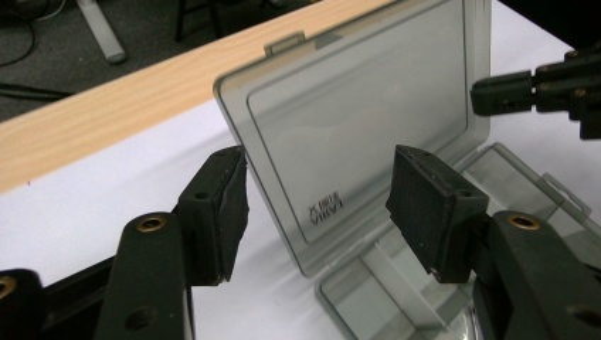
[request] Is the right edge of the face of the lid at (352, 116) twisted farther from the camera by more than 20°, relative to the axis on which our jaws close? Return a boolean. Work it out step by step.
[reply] Normal (right, down, forward): x=0.53, y=0.30, z=-0.79
Line between the fingertips: x=1.00, y=0.00, z=0.00
Result: true
